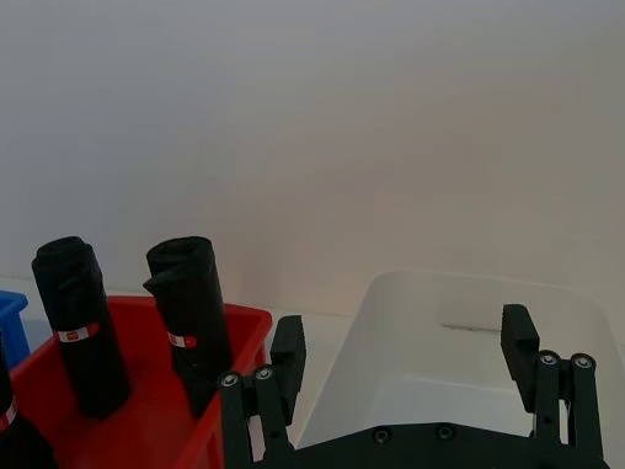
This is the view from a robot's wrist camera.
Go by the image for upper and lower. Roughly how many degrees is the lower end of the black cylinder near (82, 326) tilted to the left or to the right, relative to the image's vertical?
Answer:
Right by 18 degrees
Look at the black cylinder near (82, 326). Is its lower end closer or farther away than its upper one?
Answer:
Farther away
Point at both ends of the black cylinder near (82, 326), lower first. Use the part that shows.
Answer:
(110, 414) and (55, 240)
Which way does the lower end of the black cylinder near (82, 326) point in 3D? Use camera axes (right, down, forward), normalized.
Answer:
x=0.08, y=0.87, z=0.49
